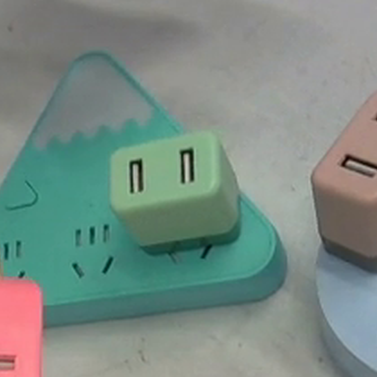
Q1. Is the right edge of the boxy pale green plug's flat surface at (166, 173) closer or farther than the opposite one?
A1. closer

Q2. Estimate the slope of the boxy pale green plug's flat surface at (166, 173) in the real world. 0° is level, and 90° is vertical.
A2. 12°

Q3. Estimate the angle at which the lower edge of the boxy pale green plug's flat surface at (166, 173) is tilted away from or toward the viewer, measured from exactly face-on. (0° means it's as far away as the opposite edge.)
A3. toward the viewer by 25°

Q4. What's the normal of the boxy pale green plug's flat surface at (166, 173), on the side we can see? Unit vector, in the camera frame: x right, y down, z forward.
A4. [-0.24, -0.39, -0.89]

